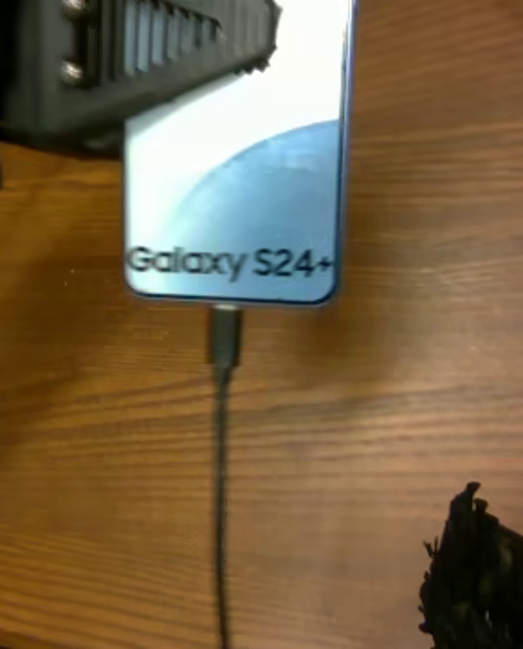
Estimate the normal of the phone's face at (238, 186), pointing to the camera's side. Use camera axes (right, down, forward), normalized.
[-0.20, 0.19, -0.96]
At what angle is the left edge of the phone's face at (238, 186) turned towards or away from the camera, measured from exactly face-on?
Away by 14°
